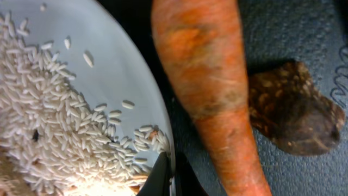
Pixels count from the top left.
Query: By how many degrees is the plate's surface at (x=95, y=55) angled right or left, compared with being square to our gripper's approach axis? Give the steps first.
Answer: Normal (right, down, forward): x=0.00, y=0.30, z=-0.95
Fingers: x=0.01, y=-0.44, z=0.90
Result: 0 degrees
